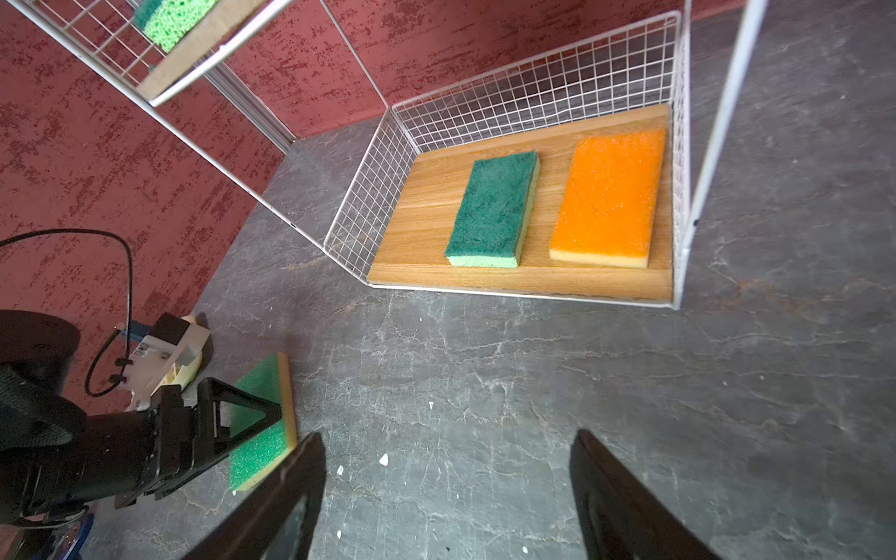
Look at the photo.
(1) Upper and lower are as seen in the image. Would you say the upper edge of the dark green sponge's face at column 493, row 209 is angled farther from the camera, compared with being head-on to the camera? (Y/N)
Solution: Y
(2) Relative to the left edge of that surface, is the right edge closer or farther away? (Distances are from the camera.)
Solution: Closer.
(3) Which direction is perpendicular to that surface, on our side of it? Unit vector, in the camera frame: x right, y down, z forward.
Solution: x=-0.46, y=-0.48, z=-0.75
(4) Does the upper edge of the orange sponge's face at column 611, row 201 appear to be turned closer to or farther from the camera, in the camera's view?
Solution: Farther.
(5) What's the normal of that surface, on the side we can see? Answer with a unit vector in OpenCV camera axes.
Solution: x=-0.45, y=-0.46, z=-0.77
